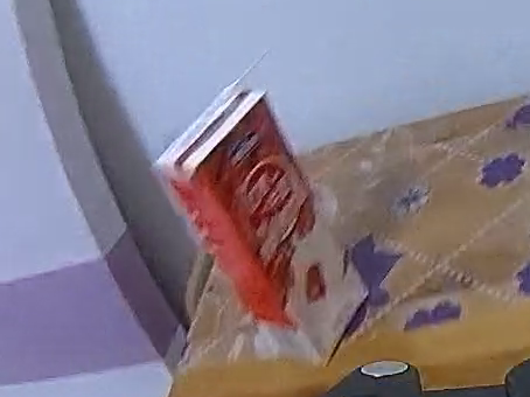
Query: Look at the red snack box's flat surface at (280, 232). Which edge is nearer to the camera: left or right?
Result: Left
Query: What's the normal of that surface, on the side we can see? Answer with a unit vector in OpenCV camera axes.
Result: x=0.65, y=0.07, z=-0.75
